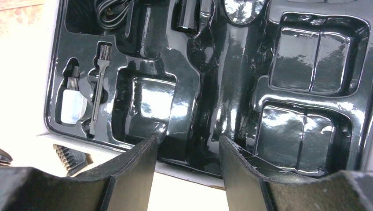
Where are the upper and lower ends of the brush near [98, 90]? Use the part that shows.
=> [106, 45] and [91, 135]
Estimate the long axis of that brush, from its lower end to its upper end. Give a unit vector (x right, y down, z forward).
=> x=0.19, y=-0.98, z=-0.04
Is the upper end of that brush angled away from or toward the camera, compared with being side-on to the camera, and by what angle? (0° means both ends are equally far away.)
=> toward the camera by 3 degrees
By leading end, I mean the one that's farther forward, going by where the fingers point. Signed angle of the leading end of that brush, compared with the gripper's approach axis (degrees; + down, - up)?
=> -47
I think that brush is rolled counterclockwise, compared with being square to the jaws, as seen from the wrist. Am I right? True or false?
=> false
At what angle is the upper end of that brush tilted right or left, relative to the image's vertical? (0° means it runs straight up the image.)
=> right by 9 degrees
